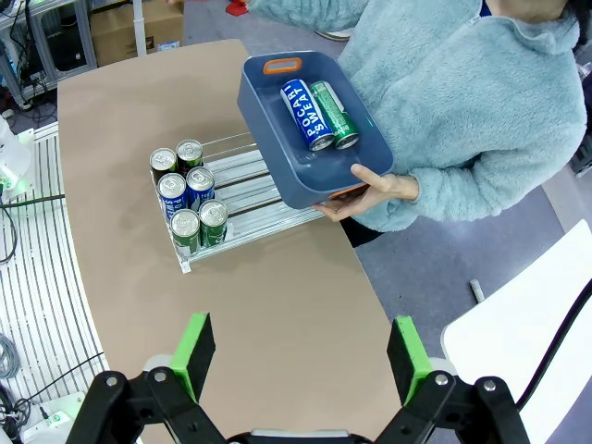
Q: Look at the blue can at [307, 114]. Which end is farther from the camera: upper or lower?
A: Upper
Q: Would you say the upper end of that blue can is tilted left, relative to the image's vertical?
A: Yes
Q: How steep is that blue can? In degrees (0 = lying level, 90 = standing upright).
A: 5 degrees
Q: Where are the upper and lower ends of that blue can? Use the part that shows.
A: [289, 81] and [324, 147]
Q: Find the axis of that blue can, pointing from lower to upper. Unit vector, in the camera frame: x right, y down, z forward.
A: [-0.40, -0.90, 0.18]
